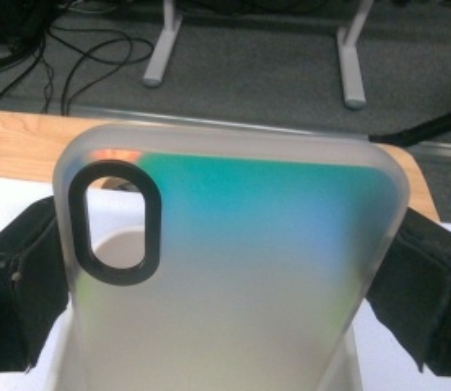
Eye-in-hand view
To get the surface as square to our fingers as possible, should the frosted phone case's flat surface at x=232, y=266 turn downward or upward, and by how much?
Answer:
Turn it 11 degrees up
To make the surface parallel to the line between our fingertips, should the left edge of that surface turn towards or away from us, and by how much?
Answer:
0 degrees
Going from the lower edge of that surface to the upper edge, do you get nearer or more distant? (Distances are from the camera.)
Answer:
Nearer
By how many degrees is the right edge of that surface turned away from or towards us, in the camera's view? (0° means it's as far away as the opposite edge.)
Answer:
9 degrees away
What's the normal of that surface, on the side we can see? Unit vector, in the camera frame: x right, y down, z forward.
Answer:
[0.12, 0.47, -0.88]
